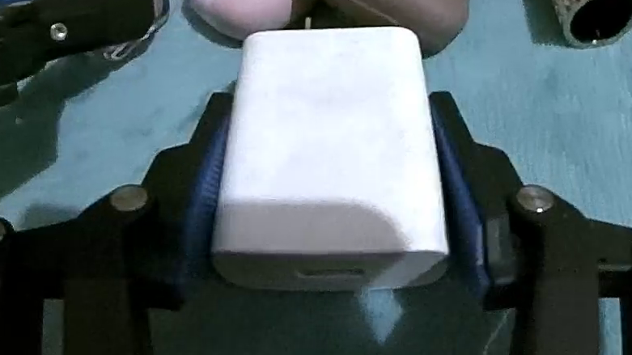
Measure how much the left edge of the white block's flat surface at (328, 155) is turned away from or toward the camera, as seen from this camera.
4° away

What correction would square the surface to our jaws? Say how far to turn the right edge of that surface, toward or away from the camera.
turn it 4° away from the camera

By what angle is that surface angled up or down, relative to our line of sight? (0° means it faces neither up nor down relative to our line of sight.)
31° up

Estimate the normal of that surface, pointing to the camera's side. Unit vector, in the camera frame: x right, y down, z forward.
[-0.08, -0.47, -0.88]

